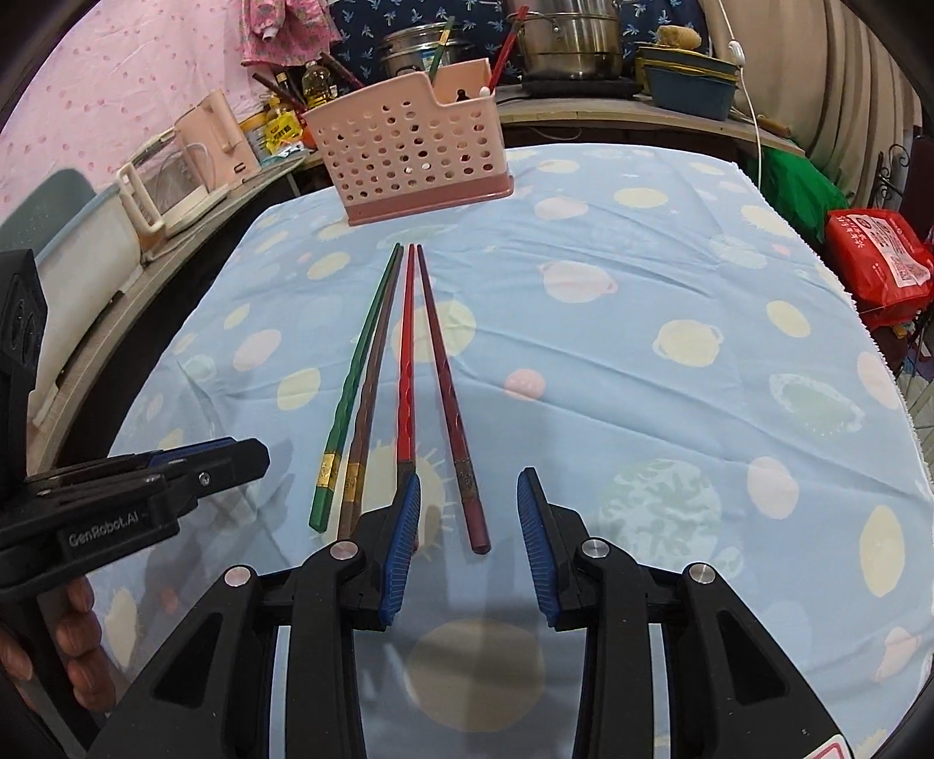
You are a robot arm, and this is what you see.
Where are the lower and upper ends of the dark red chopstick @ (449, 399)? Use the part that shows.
(483, 554) and (418, 245)

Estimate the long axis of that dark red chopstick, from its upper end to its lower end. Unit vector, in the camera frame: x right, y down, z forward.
[0.19, 0.73, -0.66]

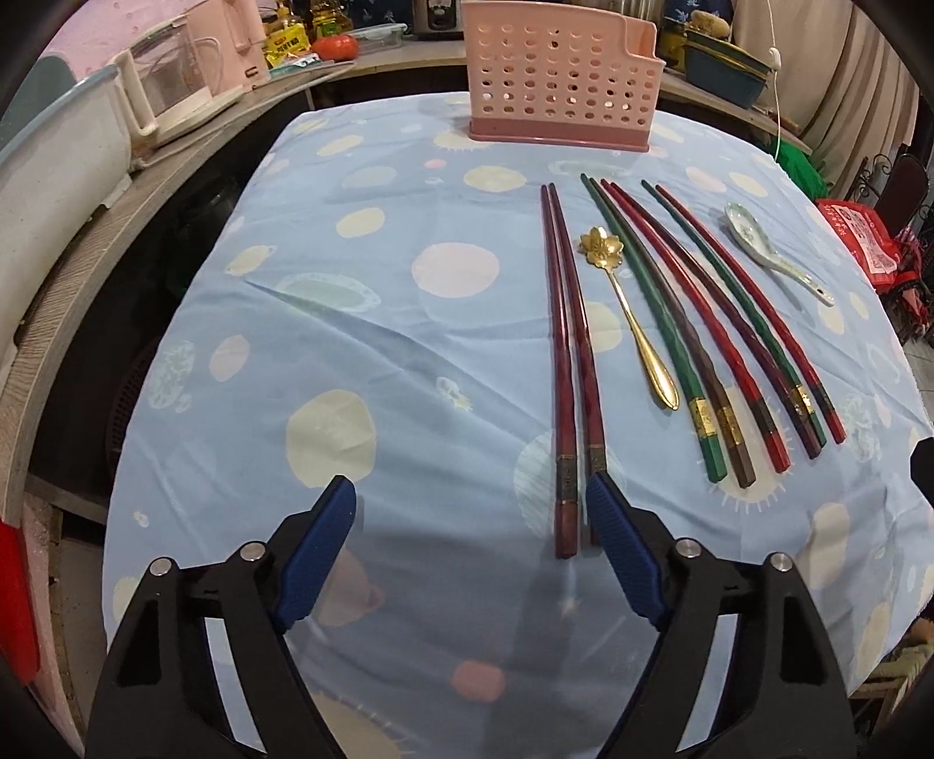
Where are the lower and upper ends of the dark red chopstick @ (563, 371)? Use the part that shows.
(565, 558) and (542, 185)

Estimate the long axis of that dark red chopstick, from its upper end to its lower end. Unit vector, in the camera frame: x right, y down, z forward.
[-0.08, 0.87, -0.48]

